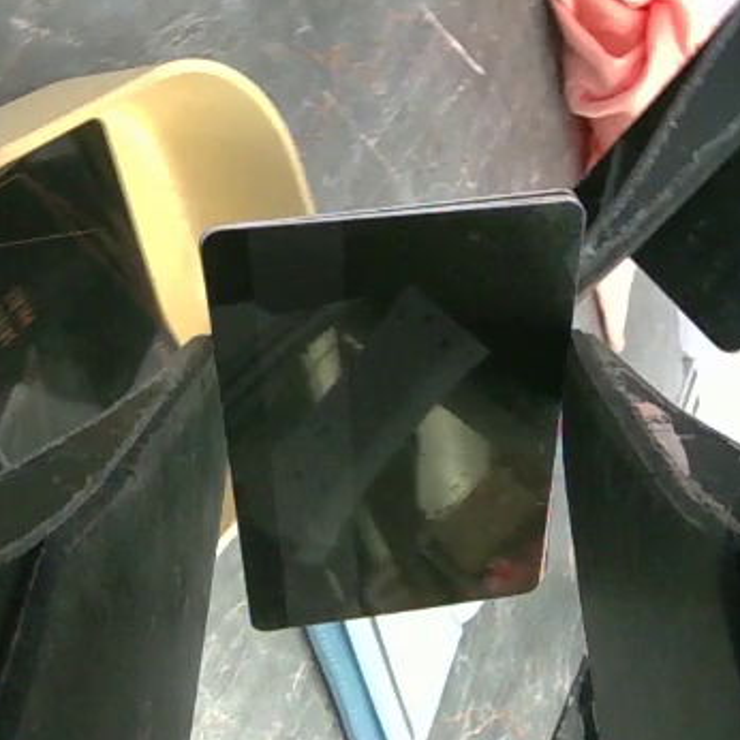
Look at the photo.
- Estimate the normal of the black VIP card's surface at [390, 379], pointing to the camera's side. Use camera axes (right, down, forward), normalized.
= x=0.11, y=0.62, z=-0.78
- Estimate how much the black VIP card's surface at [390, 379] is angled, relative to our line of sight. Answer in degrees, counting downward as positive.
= 39
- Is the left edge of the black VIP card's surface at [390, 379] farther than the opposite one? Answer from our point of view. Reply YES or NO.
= NO
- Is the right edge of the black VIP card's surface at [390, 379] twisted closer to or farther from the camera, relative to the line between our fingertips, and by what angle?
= Farther by 8 degrees.
